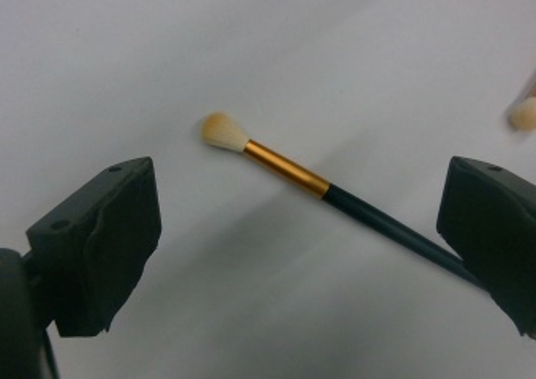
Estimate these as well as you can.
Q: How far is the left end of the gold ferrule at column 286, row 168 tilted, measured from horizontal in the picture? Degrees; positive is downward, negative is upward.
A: -29
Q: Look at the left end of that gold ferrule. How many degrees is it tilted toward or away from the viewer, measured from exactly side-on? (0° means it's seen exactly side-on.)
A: 4 degrees toward
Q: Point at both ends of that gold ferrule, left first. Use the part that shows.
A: column 246, row 146 and column 326, row 190
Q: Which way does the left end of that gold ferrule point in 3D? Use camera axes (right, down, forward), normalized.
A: [-0.88, -0.48, -0.06]
